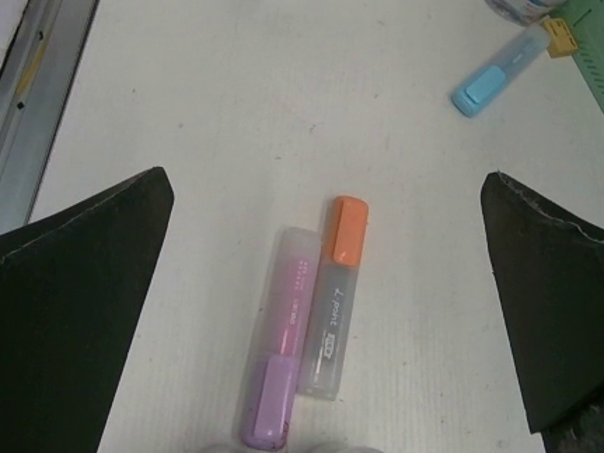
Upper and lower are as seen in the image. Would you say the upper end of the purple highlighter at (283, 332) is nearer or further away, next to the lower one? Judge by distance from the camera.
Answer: Further away.
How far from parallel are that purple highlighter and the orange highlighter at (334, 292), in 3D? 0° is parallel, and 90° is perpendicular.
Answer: 7°.
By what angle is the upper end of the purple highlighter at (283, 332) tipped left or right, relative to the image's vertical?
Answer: Right by 10°.
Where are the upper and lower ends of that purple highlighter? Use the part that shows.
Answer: (302, 229) and (262, 450)
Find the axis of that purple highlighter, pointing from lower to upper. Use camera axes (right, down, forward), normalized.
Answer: x=0.16, y=-0.92, z=0.36
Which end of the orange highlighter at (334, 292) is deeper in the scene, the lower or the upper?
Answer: Upper.
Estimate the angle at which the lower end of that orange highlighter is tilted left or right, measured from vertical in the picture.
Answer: Left by 10°.
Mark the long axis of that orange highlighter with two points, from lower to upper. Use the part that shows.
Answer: (317, 397) and (351, 197)
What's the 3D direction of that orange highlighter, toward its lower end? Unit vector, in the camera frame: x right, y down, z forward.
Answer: x=-0.19, y=0.95, z=-0.24
